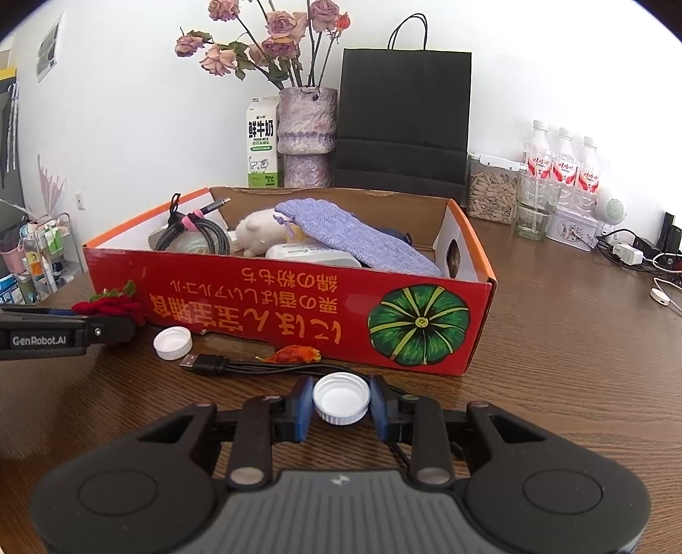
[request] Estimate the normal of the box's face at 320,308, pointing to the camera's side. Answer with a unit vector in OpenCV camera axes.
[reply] x=-0.20, y=0.47, z=-0.86
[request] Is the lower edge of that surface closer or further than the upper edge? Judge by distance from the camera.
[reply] Further.
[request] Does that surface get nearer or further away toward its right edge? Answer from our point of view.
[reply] Nearer.
